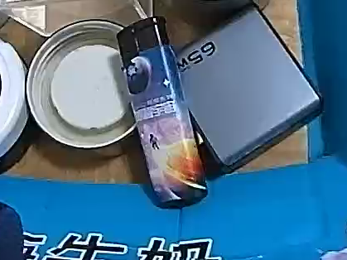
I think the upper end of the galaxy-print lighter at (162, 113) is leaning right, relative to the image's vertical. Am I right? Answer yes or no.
No

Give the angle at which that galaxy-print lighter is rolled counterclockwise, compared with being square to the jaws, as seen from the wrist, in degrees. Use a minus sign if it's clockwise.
16

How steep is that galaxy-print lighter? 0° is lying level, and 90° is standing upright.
6 deg

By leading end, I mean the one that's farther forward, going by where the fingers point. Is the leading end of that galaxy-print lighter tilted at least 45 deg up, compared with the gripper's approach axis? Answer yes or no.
Yes

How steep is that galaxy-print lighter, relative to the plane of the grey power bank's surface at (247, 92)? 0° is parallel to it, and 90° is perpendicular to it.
6 deg

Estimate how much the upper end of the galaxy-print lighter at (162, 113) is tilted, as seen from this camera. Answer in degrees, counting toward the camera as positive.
-4

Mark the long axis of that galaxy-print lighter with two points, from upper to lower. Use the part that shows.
(140, 18) and (185, 206)

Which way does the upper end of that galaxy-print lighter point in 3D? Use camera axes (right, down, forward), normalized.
x=-0.24, y=-0.97, z=0.02

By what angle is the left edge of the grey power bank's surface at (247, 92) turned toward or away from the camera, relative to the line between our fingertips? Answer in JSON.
{"direction": "away", "degrees": 4}

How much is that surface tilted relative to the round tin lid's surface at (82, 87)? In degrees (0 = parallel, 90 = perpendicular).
4 deg

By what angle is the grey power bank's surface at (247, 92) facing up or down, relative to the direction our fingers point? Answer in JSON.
{"direction": "up", "degrees": 30}

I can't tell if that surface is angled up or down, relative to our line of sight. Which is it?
Up

